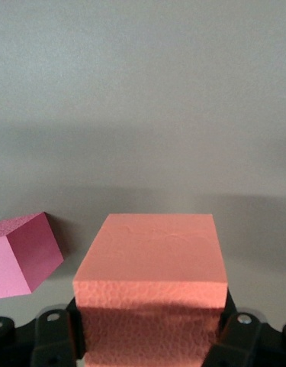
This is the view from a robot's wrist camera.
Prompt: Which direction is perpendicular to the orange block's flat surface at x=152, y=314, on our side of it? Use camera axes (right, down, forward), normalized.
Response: x=-0.07, y=0.28, z=-0.96

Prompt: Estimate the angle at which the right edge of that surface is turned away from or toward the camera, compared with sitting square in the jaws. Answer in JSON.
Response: {"direction": "away", "degrees": 2}

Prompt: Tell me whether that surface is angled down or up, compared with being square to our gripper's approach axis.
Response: down

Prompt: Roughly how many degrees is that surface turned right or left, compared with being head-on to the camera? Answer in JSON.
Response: {"direction": "left", "degrees": 2}

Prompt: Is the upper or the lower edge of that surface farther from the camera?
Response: lower

